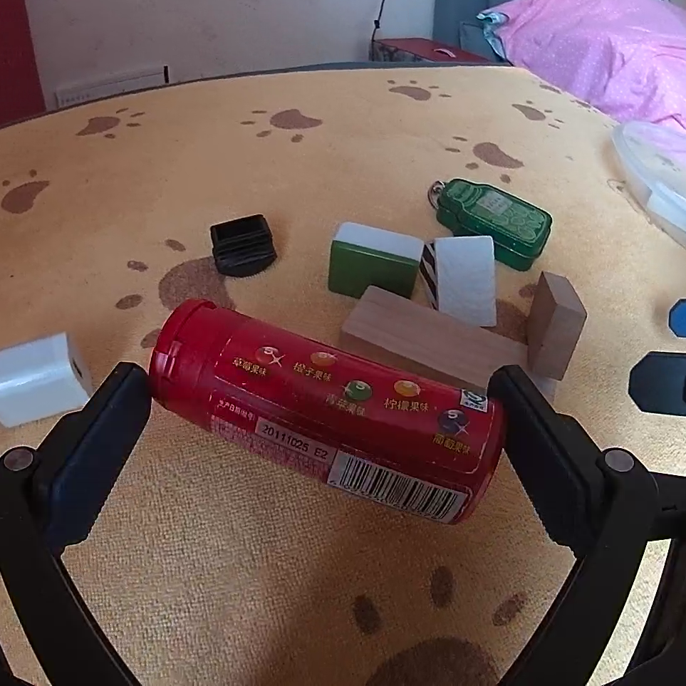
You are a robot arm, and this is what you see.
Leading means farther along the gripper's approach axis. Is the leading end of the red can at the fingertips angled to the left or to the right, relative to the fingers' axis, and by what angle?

68° left

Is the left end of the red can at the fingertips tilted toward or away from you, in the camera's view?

away

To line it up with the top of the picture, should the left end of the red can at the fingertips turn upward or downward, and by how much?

turn it 23° down

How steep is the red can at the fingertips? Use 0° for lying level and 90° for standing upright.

1°

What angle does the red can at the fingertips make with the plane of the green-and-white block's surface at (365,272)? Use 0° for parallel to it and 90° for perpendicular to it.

6°

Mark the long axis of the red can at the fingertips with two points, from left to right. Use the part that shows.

(158,336) and (492,474)

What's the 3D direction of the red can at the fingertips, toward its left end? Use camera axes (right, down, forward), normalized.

(-0.92, -0.36, 0.16)

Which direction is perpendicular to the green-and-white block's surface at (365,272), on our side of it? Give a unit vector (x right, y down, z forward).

(-0.28, 0.70, -0.65)

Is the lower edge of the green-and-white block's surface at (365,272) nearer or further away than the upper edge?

further away

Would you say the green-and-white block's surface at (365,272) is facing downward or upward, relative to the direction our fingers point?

down

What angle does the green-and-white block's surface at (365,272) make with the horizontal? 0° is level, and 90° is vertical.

86°

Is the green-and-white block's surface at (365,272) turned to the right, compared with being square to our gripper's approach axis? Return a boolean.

false

